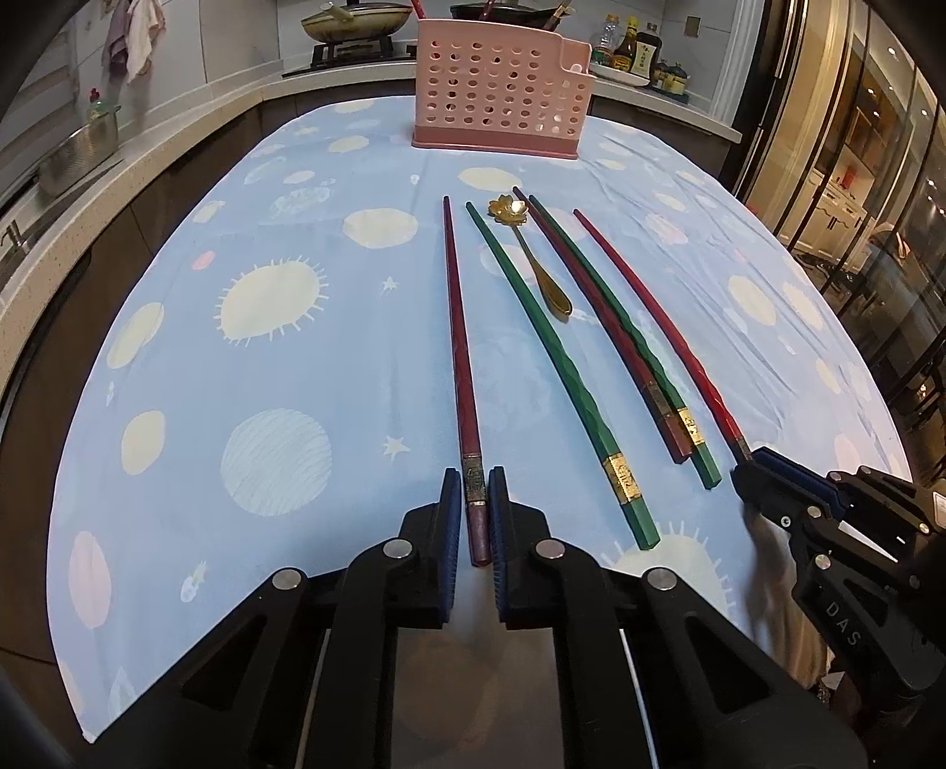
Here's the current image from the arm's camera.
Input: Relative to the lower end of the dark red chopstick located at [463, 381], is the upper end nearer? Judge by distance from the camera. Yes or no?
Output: no
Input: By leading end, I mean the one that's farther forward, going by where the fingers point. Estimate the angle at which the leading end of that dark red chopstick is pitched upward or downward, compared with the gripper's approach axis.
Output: 41 deg upward
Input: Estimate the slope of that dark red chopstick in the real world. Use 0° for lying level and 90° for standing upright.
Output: 0 deg
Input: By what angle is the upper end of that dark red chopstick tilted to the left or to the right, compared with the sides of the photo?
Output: 6 deg to the left
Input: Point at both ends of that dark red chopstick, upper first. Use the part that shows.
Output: [446, 196] and [482, 566]
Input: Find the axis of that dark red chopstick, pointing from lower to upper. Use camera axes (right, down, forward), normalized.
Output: x=-0.10, y=-0.83, z=0.56
